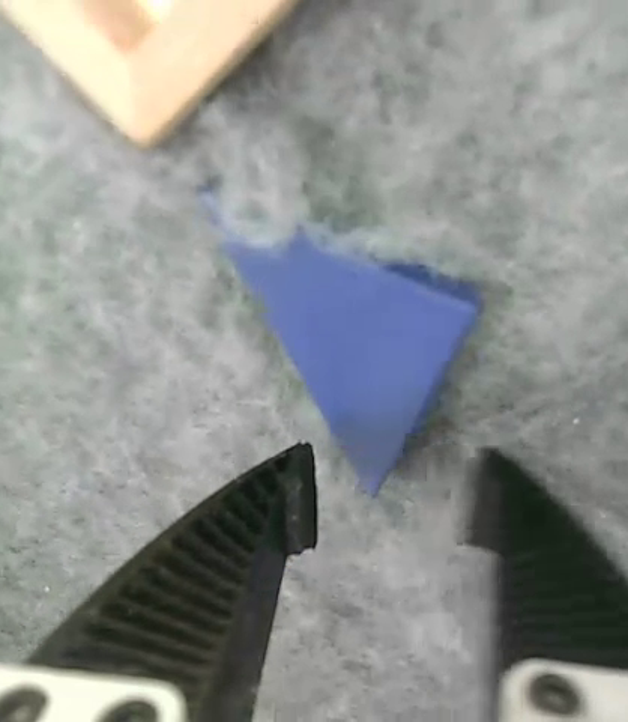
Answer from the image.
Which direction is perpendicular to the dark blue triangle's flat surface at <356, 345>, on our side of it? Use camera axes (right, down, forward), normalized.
x=-0.43, y=0.42, z=-0.80

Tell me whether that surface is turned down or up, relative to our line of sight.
down

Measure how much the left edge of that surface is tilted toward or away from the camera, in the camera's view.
away by 24°

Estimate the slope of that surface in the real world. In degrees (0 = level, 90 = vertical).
12°

